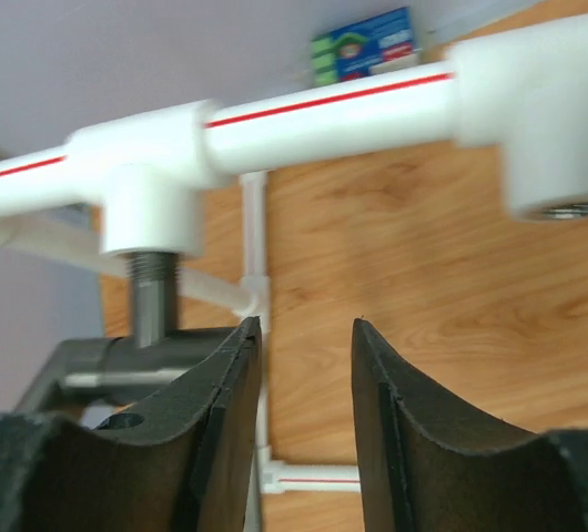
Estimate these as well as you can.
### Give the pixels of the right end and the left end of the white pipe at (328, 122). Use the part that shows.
(454, 96) and (208, 147)

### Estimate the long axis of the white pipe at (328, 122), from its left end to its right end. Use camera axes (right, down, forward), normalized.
(0.93, -0.10, -0.35)

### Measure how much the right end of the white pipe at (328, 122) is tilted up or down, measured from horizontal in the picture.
12° up

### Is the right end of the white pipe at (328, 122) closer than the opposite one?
yes

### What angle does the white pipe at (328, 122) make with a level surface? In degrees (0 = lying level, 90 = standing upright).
0°

